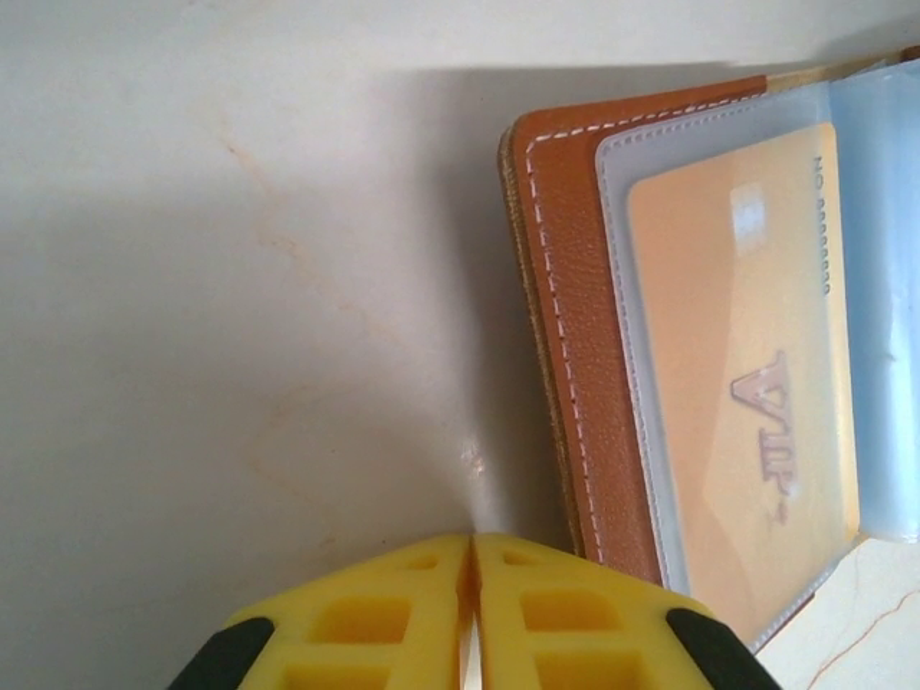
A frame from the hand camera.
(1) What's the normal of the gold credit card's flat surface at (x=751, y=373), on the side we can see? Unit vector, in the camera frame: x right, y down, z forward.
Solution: (0.54, 0.09, -0.83)
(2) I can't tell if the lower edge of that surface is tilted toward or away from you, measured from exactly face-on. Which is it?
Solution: Away
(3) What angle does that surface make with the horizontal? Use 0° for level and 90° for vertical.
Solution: 11 degrees
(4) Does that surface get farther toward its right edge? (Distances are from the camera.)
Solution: Yep
